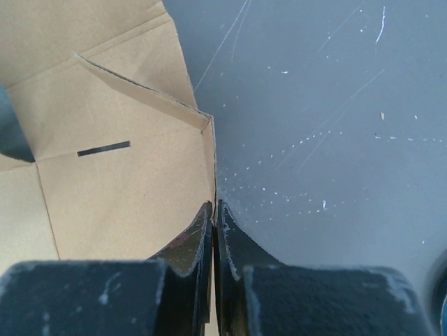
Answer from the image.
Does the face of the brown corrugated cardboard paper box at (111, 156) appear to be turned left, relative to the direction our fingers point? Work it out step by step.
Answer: Normal (right, down, forward): [-0.19, 0.11, -0.97]
Fingers: [0.00, -0.76, 0.65]
Result: yes
